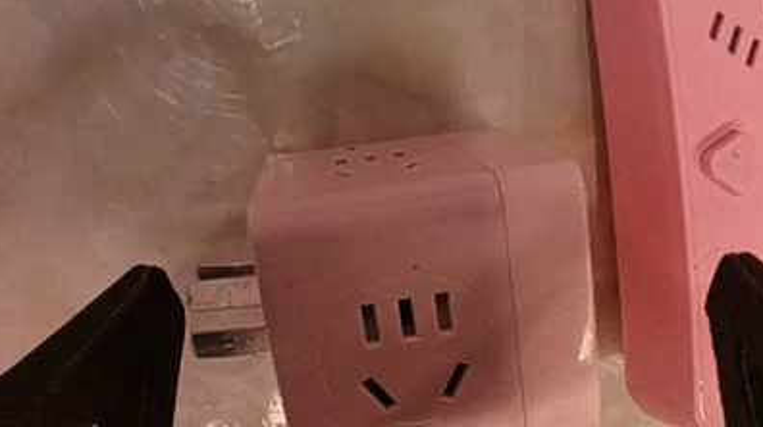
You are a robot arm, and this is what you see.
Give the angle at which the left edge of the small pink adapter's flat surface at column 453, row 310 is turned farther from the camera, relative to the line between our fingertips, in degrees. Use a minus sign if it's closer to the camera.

-10

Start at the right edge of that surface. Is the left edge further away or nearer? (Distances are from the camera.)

Nearer

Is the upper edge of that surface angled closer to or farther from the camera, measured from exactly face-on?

Closer

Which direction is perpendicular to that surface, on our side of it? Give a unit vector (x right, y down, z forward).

(0.09, 0.22, -0.97)

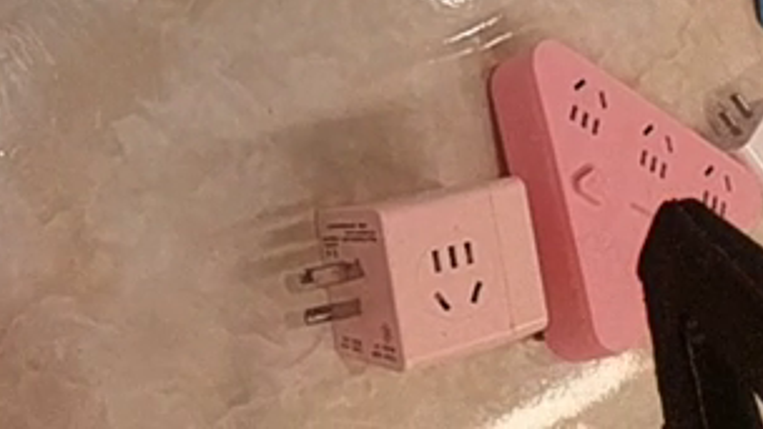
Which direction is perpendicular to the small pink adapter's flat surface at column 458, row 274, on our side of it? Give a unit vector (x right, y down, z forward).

(0.41, -0.04, -0.91)

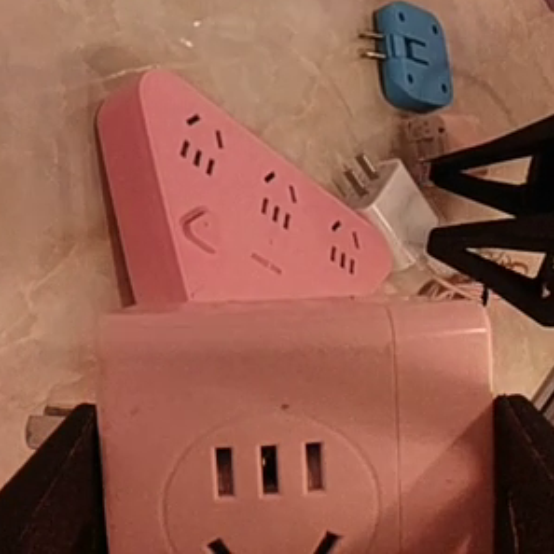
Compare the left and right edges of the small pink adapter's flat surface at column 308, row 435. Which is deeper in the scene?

Right

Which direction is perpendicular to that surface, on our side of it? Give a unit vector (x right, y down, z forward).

(0.10, -0.01, -0.99)

